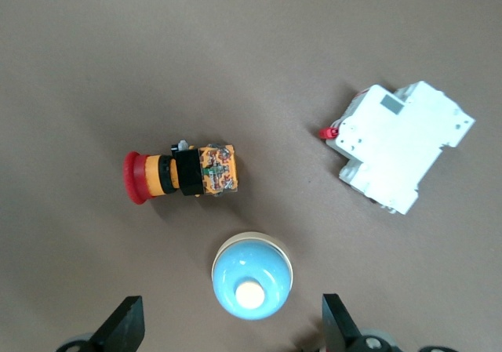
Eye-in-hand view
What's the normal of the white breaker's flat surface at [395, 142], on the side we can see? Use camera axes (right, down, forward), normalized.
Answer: [-0.06, 0.11, -0.99]
